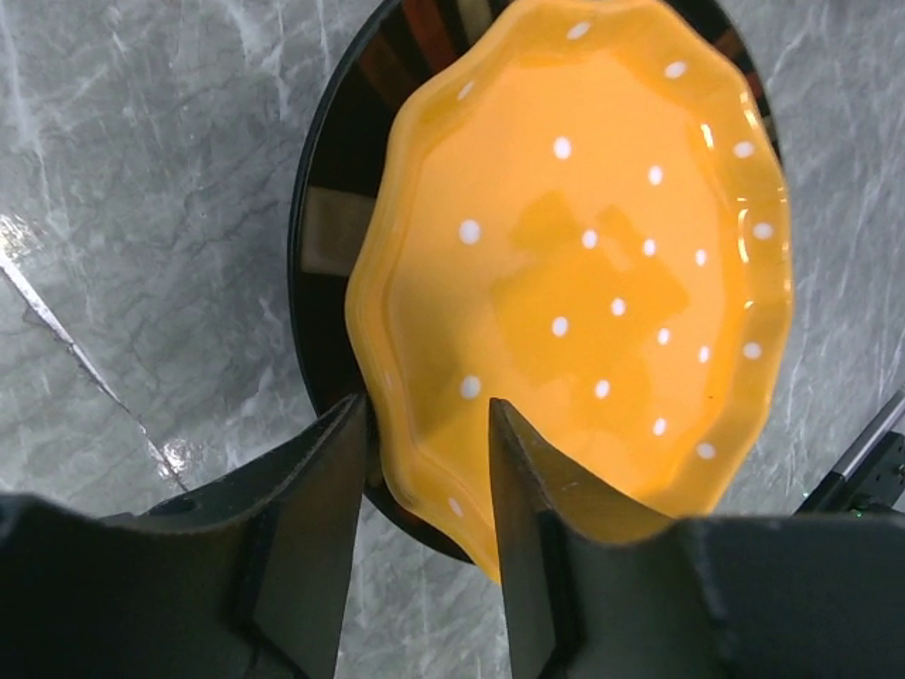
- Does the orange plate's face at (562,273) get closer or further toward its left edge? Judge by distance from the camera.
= Closer.
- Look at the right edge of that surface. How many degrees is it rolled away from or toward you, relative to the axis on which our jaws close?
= 30 degrees away from me.
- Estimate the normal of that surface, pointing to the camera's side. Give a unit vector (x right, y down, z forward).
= x=0.50, y=0.12, z=-0.86
